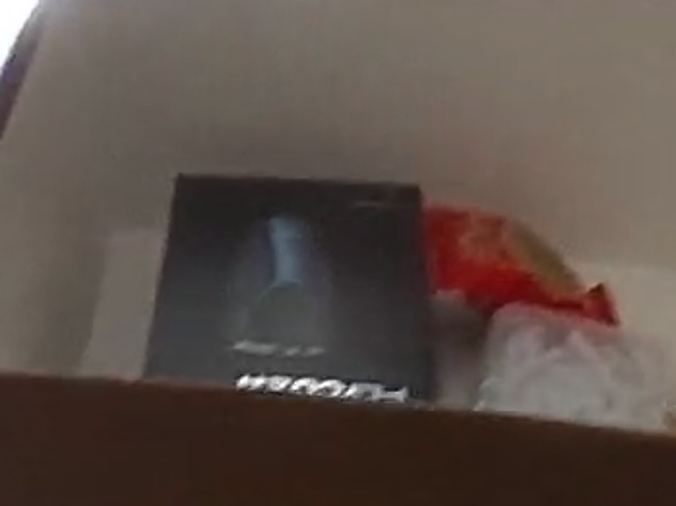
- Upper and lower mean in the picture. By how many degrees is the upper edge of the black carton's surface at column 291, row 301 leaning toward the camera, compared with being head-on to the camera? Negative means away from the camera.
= -56
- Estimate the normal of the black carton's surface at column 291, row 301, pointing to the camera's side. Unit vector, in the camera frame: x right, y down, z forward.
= (0.03, -0.85, -0.53)
